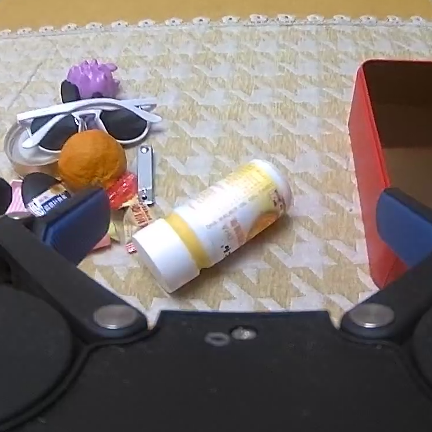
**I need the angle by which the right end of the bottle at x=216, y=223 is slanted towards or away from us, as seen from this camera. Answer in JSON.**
{"direction": "away", "degrees": 18}

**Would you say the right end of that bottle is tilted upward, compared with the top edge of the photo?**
yes

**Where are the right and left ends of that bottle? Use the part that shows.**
x=282, y=174 and x=148, y=270

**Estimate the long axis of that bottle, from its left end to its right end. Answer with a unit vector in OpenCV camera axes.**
x=0.77, y=-0.56, z=0.30

